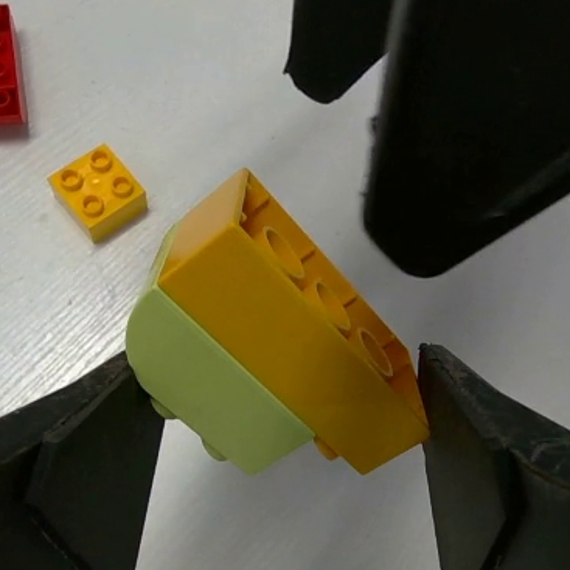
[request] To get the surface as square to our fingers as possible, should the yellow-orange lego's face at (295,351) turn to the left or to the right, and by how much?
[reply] Turn it 5° left.
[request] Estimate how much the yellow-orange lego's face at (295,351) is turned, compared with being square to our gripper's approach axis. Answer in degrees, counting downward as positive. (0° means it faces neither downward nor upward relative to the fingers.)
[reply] -24
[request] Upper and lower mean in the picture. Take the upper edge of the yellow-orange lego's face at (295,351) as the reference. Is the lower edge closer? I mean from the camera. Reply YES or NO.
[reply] NO
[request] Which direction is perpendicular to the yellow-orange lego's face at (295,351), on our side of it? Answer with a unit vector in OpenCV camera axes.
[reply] (0.02, 0.44, -0.90)
